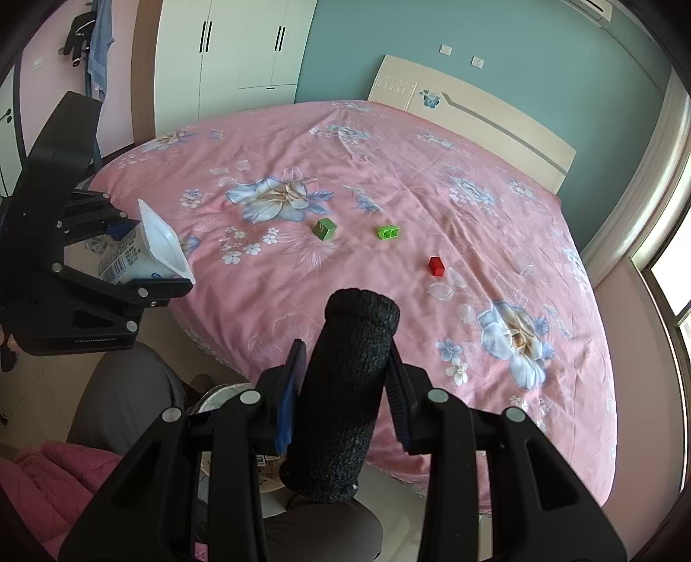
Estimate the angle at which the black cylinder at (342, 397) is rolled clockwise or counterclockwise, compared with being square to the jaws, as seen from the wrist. 17 deg clockwise
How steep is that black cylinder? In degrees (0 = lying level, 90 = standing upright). 18 deg
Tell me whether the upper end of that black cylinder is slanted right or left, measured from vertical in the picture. Right
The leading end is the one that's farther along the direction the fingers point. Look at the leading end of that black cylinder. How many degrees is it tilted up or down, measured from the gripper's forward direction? 49 deg up
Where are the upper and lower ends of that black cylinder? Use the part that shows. (366, 290) and (315, 500)
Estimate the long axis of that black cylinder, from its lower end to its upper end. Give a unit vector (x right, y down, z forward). (0.22, -0.87, 0.44)
